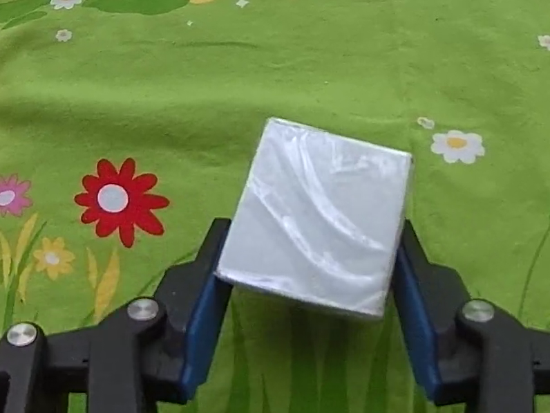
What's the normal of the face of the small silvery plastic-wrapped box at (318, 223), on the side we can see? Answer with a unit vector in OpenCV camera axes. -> x=-0.16, y=-0.30, z=-0.94
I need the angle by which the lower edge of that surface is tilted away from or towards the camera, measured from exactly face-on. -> towards the camera by 15°
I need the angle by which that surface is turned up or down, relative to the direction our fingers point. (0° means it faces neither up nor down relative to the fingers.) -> up by 44°
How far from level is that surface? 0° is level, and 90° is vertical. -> 2°
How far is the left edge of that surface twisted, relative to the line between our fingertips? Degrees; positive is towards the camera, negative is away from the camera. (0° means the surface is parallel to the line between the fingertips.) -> -5
